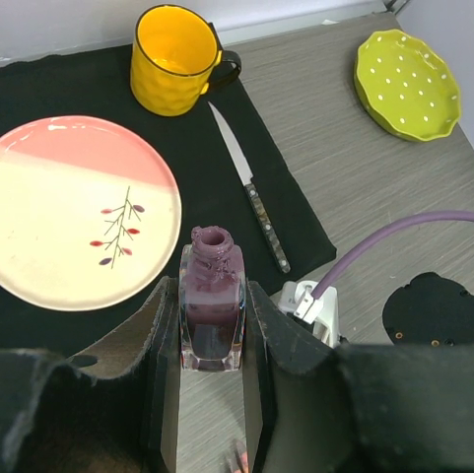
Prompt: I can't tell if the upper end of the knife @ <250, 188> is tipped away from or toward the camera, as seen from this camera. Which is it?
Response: Away.

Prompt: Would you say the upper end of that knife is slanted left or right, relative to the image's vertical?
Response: Left.

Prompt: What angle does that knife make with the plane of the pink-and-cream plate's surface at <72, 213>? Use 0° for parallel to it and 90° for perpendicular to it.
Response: 5 degrees.

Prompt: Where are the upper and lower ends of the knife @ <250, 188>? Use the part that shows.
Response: <213, 100> and <286, 272>

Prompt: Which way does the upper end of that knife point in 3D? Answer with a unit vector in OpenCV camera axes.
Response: [-0.36, -0.91, 0.22]

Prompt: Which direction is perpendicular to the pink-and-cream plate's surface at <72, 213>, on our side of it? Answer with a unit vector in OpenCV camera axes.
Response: [0.35, -0.27, -0.90]

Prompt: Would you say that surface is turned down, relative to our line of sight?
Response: No.

